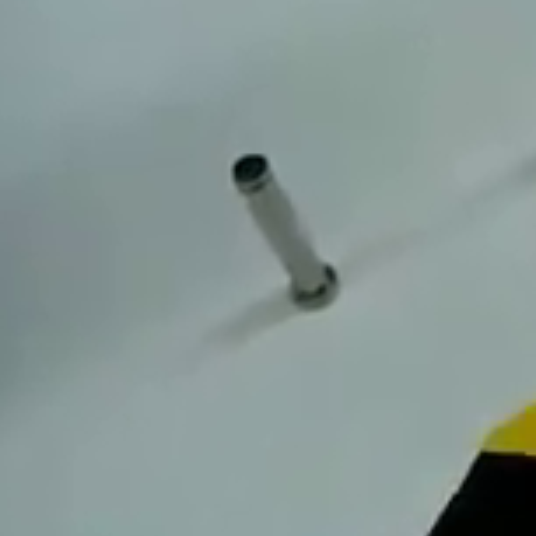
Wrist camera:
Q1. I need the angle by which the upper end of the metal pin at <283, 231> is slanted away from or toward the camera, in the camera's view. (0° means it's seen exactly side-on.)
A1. Toward the camera by 45 degrees

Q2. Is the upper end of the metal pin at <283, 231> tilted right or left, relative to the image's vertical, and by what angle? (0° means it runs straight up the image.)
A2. Left by 30 degrees

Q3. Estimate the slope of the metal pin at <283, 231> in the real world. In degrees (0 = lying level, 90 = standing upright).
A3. 89 degrees

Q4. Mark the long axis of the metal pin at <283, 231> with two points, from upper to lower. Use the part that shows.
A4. <242, 158> and <327, 303>

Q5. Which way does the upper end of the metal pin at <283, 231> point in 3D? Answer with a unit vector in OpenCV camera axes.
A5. x=-0.39, y=-0.57, z=-0.72

